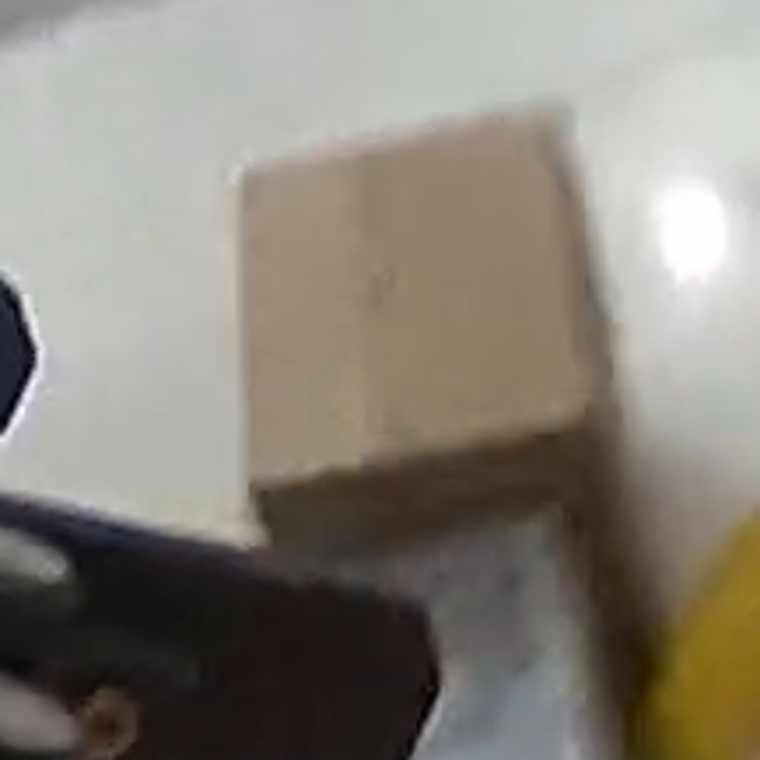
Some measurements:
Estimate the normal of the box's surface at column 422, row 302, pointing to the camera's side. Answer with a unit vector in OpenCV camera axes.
(-0.21, -0.69, -0.69)
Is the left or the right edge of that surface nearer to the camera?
the right edge
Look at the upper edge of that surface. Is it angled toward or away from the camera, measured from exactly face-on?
away
